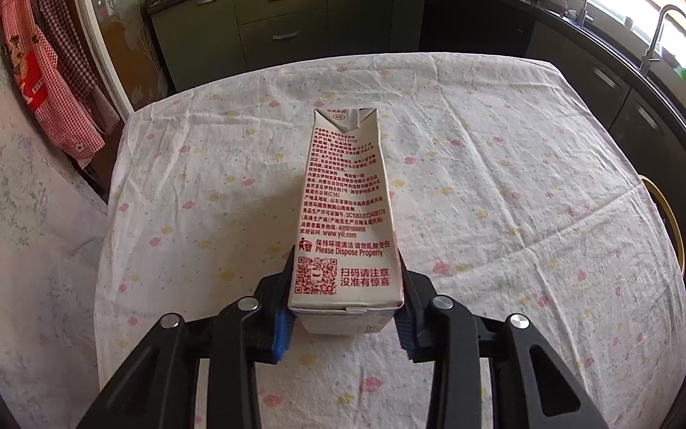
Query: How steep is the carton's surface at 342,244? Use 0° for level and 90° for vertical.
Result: 3 deg
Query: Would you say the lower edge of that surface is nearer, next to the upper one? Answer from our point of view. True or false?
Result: True
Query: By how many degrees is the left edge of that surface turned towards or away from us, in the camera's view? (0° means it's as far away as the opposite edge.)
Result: 2 deg towards
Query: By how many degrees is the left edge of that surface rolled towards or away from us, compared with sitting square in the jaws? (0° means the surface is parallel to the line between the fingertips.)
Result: 1 deg towards
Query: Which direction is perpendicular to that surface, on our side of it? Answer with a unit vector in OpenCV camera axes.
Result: [0.03, -0.56, -0.83]
